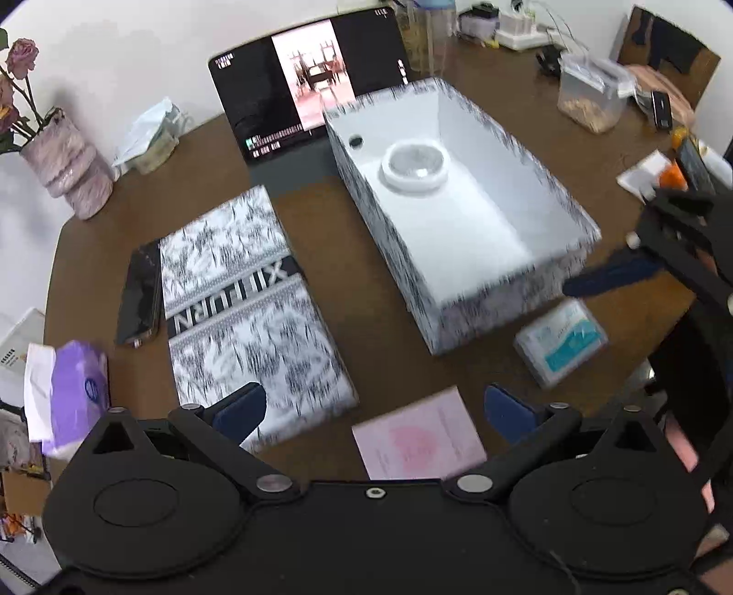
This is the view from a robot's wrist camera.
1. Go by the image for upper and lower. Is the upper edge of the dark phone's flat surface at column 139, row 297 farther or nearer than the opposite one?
Farther.
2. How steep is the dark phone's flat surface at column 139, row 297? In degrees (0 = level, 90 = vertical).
1 degree.
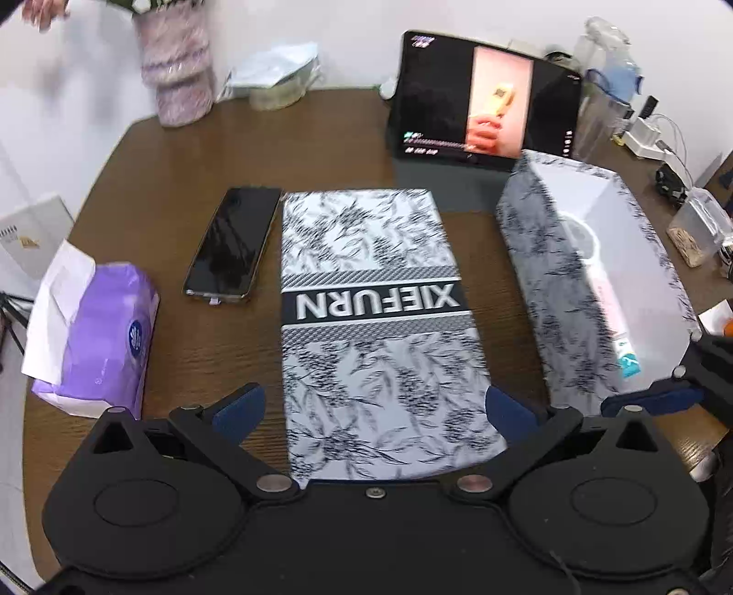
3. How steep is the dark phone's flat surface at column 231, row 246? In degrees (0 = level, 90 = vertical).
1 degree.
